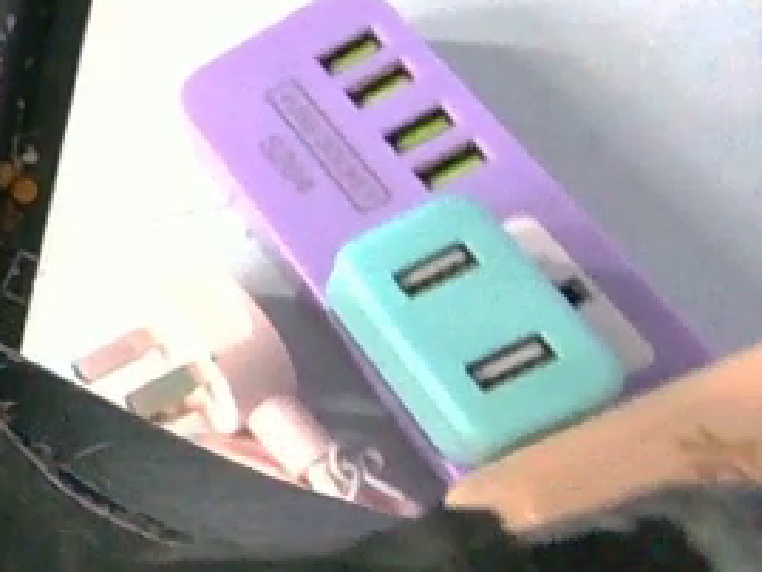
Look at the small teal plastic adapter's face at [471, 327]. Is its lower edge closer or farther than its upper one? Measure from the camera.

closer

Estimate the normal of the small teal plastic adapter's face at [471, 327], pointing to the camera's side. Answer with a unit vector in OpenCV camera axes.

[0.03, -0.23, -0.97]

